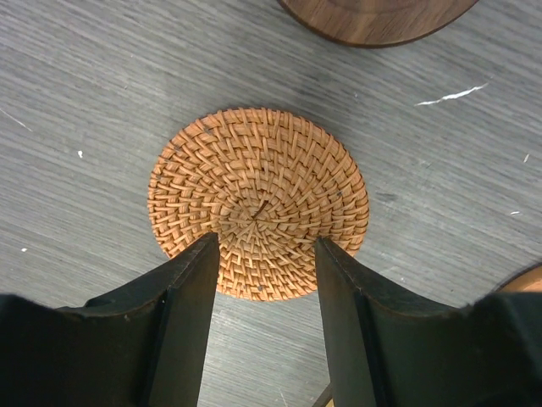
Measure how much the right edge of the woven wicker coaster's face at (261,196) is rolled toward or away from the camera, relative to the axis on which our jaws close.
Toward by 5 degrees
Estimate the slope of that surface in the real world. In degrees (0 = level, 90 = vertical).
2 degrees
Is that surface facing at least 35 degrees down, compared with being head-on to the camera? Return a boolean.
False
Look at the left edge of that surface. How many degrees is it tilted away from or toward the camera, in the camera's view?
Away by 7 degrees
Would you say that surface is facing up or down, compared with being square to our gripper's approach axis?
Up
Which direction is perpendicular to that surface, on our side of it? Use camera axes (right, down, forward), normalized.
x=-0.08, y=0.39, z=-0.92
